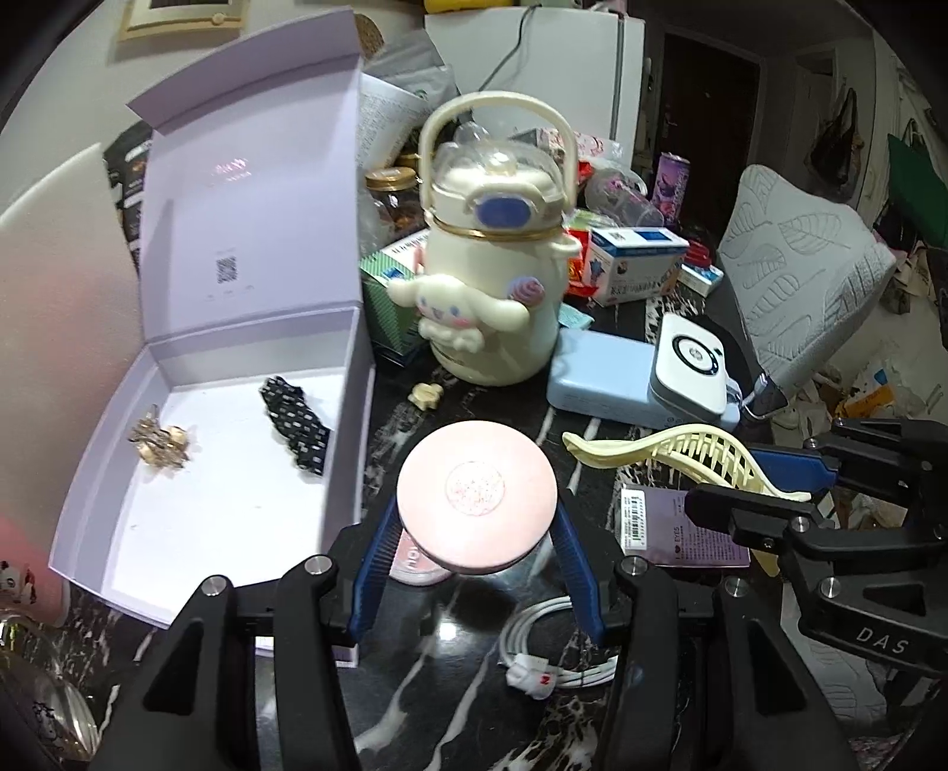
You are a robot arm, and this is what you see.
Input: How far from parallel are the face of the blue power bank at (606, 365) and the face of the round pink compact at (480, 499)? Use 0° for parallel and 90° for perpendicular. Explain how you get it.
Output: Normal (right, down, forward): [0.00, -0.69, -0.72]
Other normal: [0.02, -0.59, -0.81]
Result: 7°
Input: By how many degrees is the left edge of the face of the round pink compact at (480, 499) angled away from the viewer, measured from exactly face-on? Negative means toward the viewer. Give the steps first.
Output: Normal (right, down, forward): [0.02, -0.59, -0.81]
Result: -2
